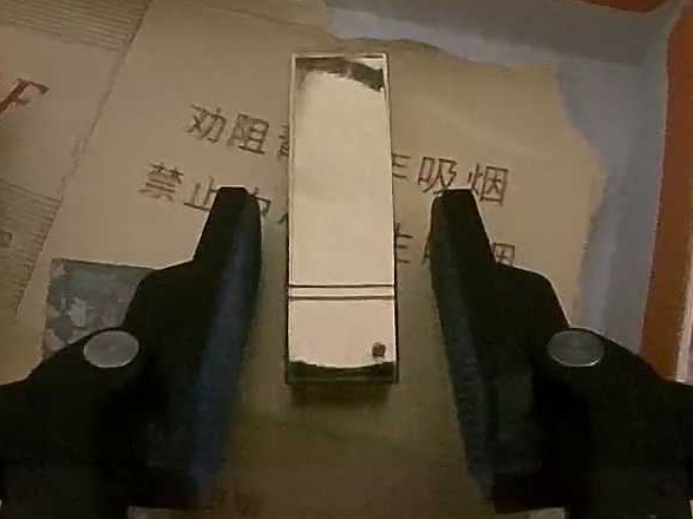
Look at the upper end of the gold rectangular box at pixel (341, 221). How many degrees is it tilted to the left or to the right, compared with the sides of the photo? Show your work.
Ends: upper (341, 53); lower (342, 387)
Result: 0°
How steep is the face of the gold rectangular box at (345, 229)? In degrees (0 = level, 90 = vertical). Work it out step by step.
Normal (right, down, forward): x=-0.01, y=-0.21, z=-0.98
Up: x=-0.03, y=-0.21, z=-0.98
Result: 1°
